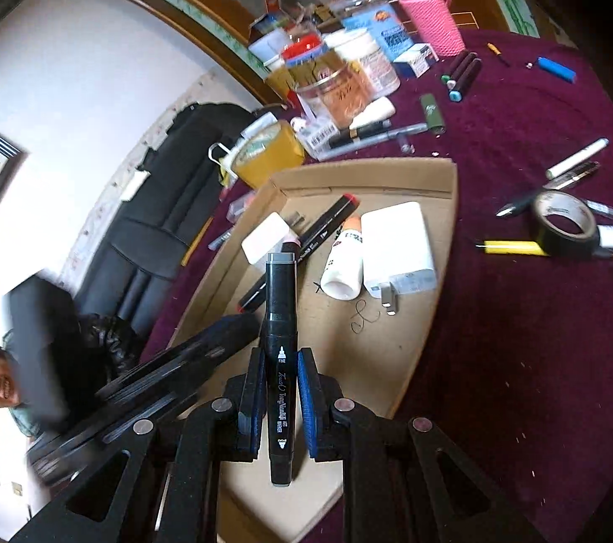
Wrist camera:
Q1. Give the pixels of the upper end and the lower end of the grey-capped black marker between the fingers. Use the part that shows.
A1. <281, 246> and <281, 486>

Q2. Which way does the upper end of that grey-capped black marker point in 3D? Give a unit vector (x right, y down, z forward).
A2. (-0.01, -0.99, 0.14)

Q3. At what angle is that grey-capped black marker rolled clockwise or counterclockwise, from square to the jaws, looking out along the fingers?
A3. 0 deg

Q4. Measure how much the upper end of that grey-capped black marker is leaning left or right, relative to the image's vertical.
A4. 0 deg

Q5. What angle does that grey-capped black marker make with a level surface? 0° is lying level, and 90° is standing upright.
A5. 21 deg

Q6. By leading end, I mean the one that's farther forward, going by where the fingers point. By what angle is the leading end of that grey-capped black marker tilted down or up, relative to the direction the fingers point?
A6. up by 71 deg

